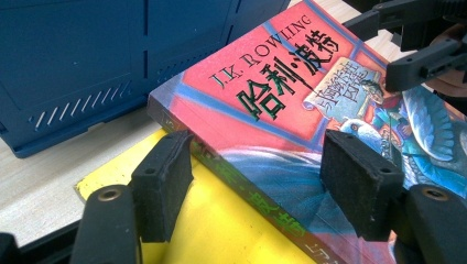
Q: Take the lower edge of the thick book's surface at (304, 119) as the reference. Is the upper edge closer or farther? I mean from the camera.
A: farther
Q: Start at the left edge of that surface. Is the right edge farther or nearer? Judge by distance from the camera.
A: farther
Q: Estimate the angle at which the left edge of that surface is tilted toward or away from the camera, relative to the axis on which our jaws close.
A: 15 degrees toward
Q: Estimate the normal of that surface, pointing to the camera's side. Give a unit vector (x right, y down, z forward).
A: x=0.25, y=-0.46, z=-0.85
